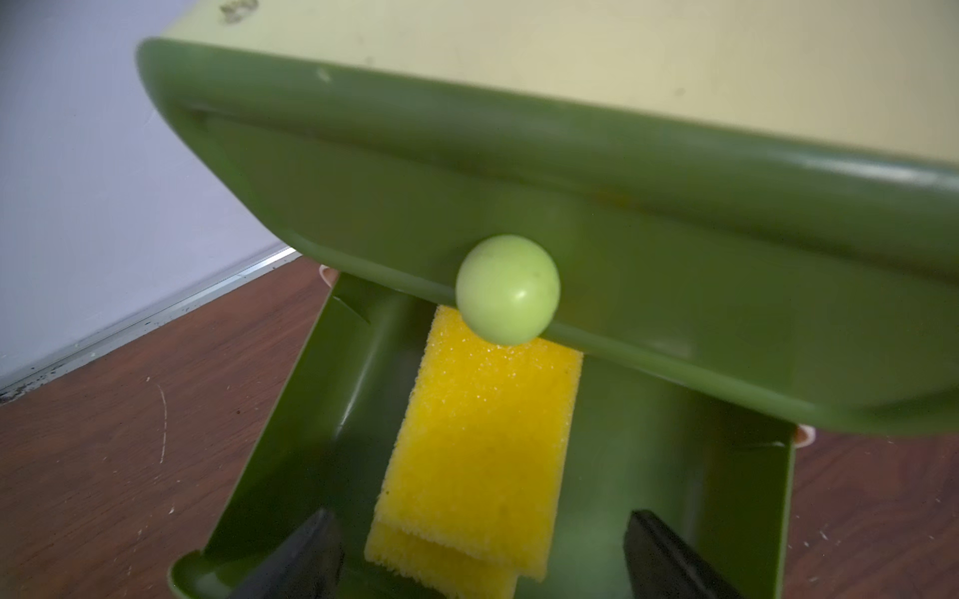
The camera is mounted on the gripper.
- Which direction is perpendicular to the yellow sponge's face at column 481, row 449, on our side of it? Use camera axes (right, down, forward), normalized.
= (-0.11, -0.26, -0.96)
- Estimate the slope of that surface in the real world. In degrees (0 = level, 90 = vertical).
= 14 deg
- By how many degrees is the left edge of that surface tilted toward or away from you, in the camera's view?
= 6 deg away
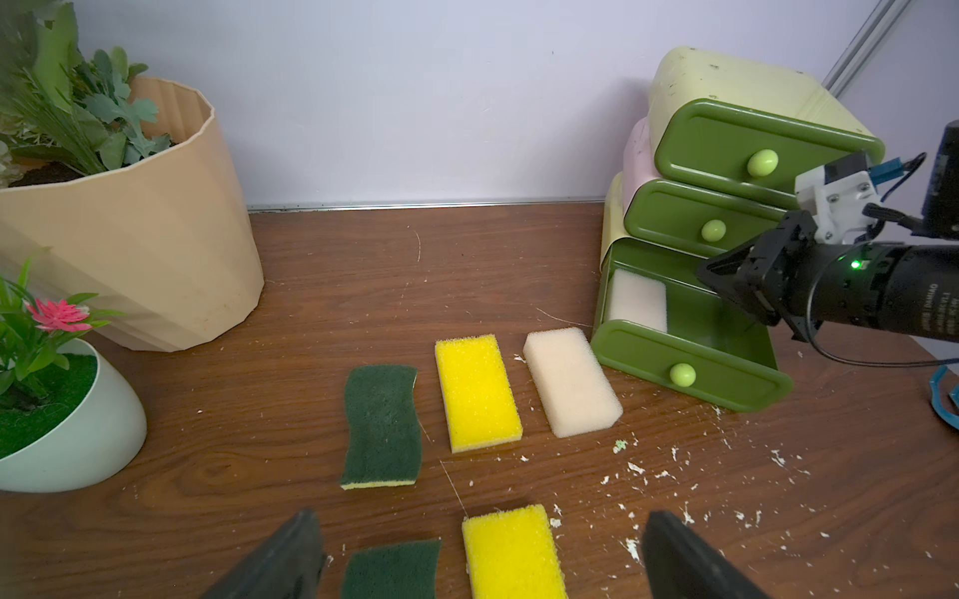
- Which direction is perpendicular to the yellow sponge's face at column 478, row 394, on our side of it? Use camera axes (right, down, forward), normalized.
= (0.09, -0.66, -0.75)
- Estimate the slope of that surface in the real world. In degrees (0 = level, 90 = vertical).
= 3 deg
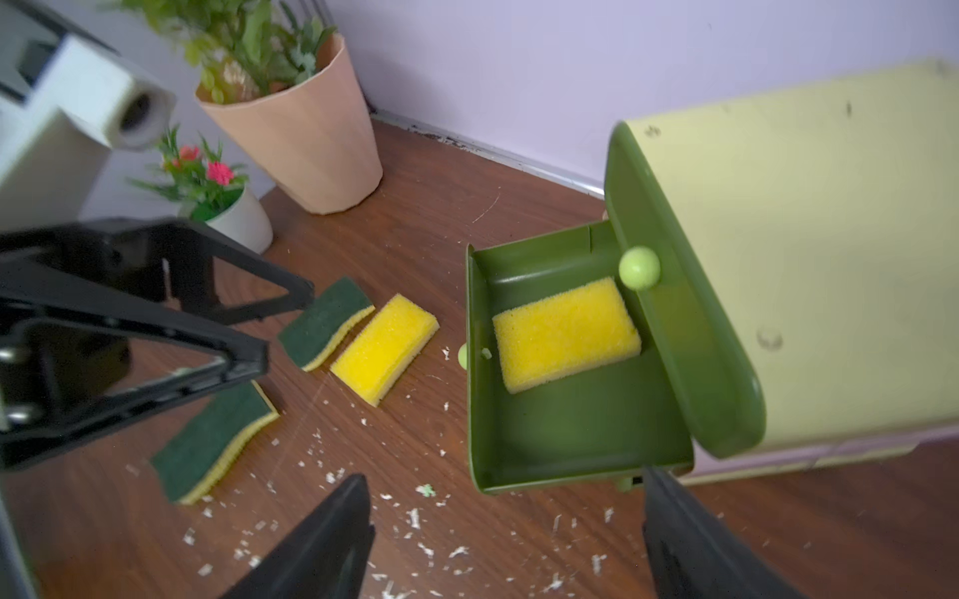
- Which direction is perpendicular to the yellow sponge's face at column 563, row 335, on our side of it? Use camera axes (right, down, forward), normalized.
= (-0.20, -0.51, -0.84)
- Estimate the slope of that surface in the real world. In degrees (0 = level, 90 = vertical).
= 7 deg
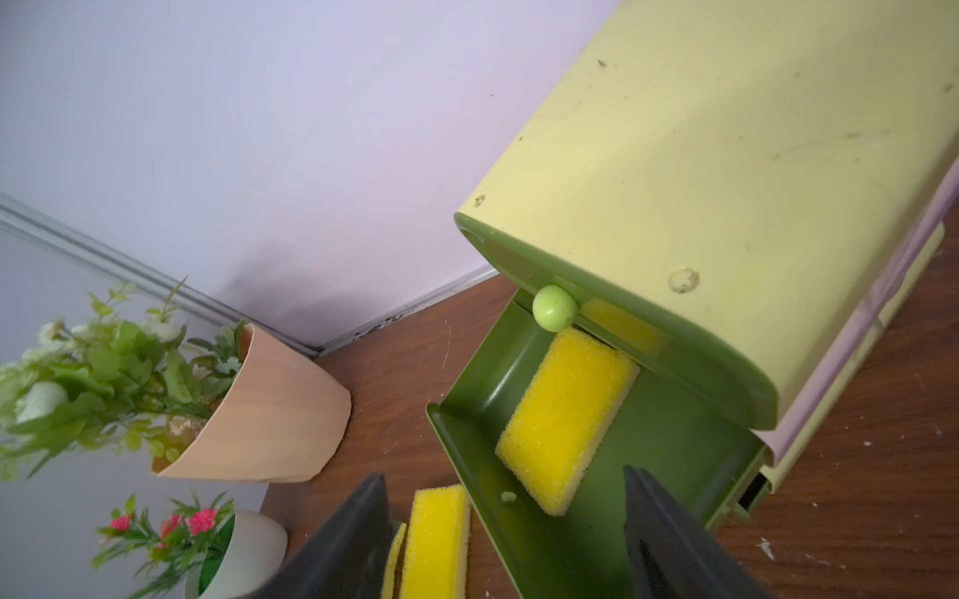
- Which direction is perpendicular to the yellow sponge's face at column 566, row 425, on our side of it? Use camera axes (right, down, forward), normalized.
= (-0.55, -0.47, -0.69)
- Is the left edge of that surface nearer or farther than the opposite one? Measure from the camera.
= farther
